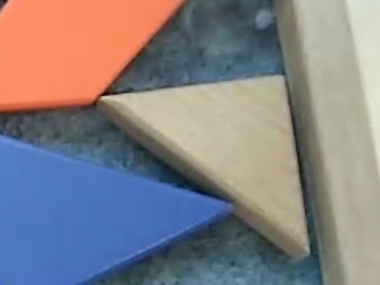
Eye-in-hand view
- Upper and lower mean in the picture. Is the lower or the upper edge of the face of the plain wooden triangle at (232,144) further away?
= The upper edge.
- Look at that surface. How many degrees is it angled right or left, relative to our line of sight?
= Right by 15 degrees.
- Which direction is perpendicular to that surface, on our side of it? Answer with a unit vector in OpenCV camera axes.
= (0.19, -0.33, -0.92)
